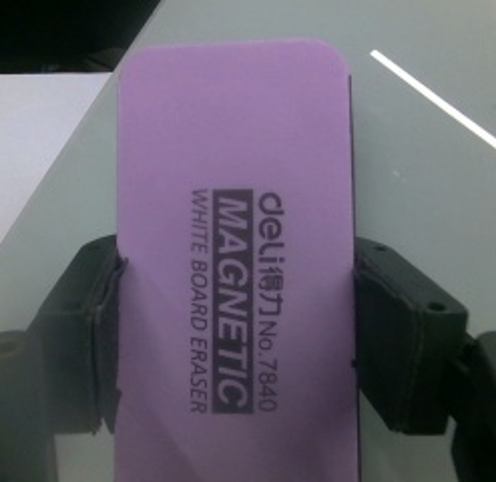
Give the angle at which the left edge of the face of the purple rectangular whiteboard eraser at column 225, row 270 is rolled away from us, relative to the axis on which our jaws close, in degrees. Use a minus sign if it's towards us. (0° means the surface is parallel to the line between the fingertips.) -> 7
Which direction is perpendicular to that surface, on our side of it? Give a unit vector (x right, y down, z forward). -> x=0.02, y=-0.05, z=-1.00
